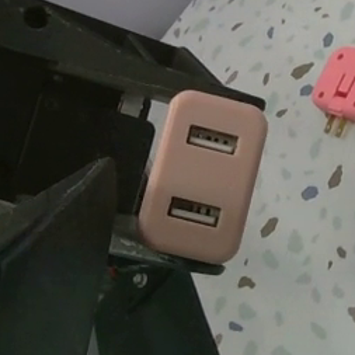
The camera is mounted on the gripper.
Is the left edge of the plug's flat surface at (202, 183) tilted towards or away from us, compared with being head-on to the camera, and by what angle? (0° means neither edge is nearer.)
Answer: 1° away
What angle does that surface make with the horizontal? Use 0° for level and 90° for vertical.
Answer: 55°
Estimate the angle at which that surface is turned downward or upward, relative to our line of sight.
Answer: 4° down
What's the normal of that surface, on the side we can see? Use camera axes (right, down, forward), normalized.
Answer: x=-0.07, y=0.06, z=-1.00
